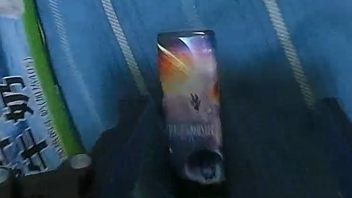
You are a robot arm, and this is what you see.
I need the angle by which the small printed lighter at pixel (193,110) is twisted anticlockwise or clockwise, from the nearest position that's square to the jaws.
Anticlockwise by 3 deg
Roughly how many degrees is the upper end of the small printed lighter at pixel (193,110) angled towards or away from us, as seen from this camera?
Towards by 18 deg
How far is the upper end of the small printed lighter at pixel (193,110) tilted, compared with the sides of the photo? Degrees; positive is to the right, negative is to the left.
-5
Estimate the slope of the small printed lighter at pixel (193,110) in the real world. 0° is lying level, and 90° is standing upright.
0 deg
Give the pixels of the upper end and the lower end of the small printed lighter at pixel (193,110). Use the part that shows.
(187,30) and (201,189)
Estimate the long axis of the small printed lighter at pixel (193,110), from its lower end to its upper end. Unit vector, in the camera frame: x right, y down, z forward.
(-0.08, -0.96, -0.25)
